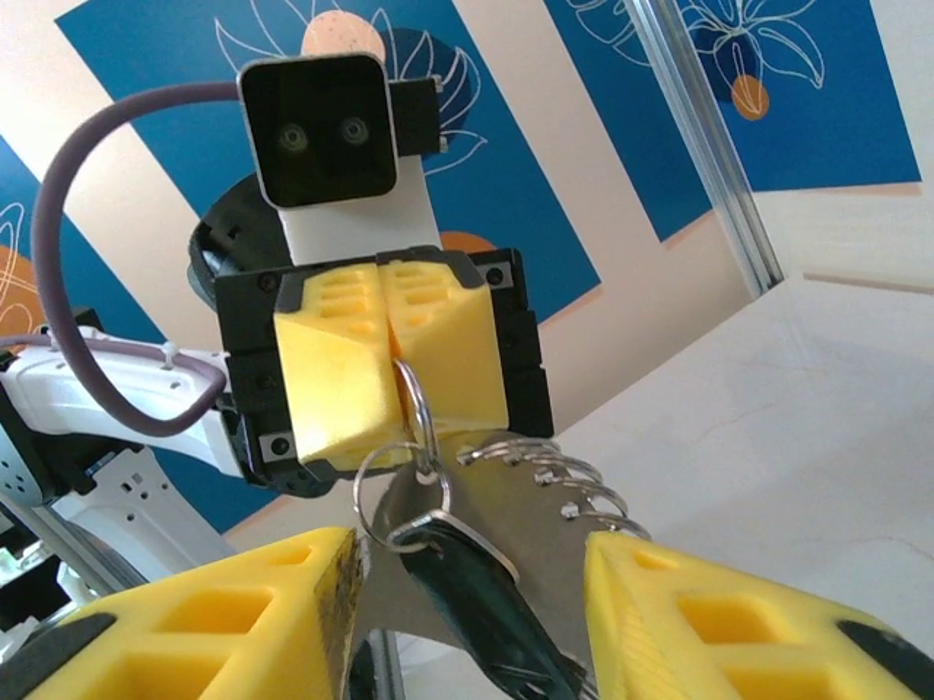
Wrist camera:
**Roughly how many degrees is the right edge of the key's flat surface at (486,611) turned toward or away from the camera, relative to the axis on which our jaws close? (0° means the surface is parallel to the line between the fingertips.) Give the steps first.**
Normal (right, down, forward): x=-0.17, y=0.30, z=-0.94
Line between the fingertips: x=1.00, y=0.01, z=0.00
Result: 9 deg toward the camera

